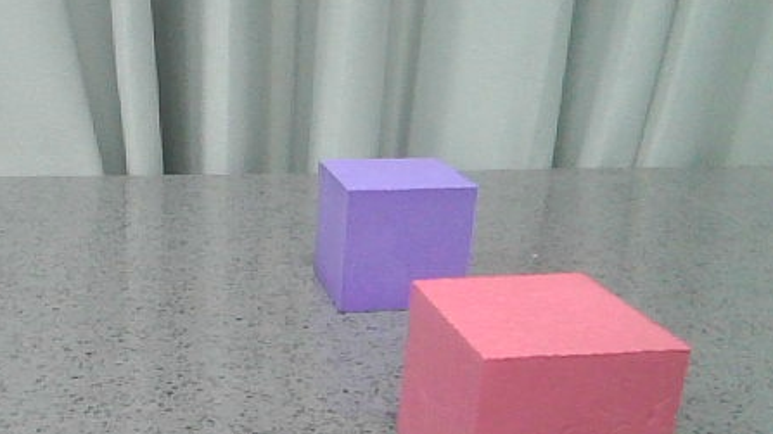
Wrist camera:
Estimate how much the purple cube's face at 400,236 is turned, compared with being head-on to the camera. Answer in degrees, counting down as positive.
19

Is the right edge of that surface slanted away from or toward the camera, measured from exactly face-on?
away

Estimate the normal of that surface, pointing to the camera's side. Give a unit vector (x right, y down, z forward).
[0.26, 0.30, -0.92]

